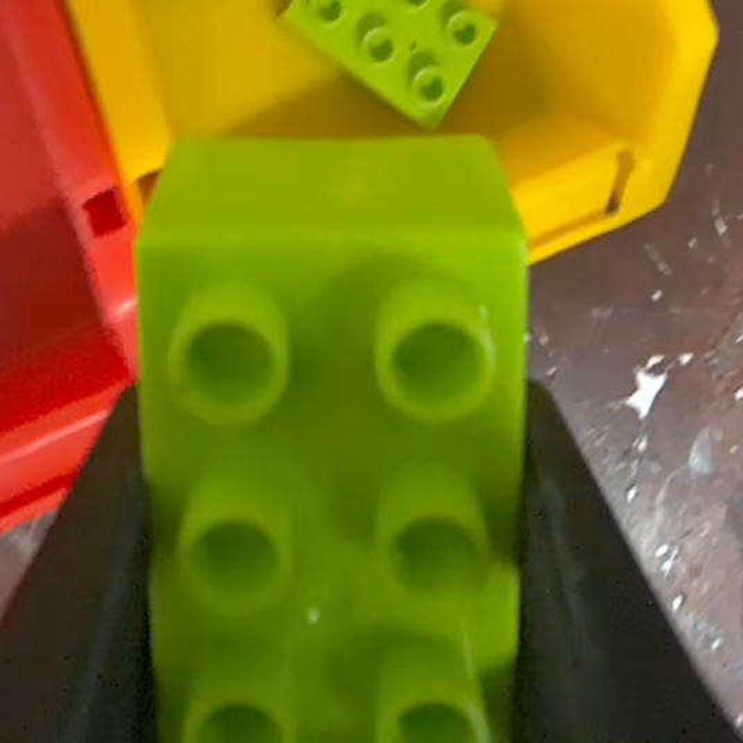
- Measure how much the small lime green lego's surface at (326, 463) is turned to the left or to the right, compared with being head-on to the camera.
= right by 2 degrees
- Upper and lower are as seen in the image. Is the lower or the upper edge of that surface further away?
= lower
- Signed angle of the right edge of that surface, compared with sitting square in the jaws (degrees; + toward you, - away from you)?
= -1
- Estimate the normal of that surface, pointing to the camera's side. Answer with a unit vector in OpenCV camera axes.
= [0.06, 0.51, -0.86]
